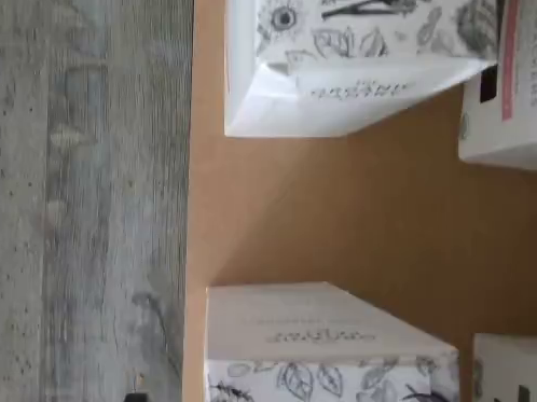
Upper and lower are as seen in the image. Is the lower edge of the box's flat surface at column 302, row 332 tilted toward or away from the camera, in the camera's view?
toward the camera
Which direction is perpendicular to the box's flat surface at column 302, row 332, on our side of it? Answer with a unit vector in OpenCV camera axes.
x=-0.05, y=-1.00, z=0.02
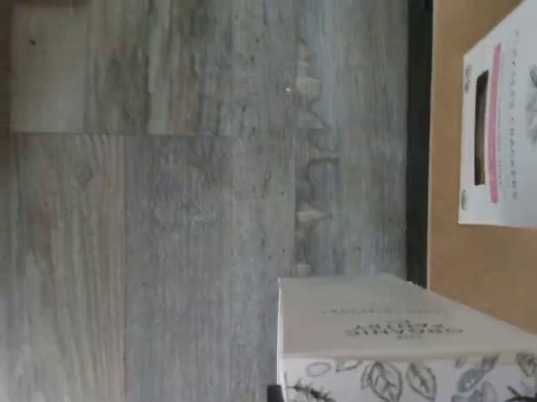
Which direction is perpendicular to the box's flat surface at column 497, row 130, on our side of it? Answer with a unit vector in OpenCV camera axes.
x=-1.00, y=-0.01, z=0.03
